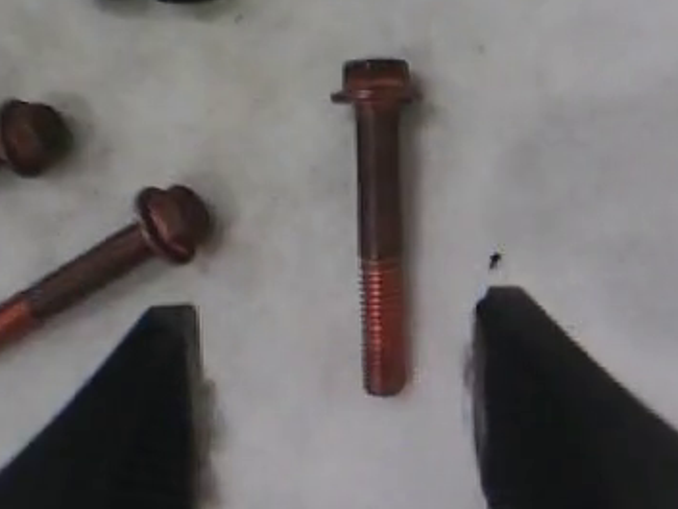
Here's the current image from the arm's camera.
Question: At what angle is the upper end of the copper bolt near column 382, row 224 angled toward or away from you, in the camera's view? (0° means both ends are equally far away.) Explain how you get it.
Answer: Ends: upper column 377, row 59; lower column 387, row 396
Axis, lower to upper (right, down, forward): (-0.03, -1.00, -0.09)
Result: toward me by 3 degrees

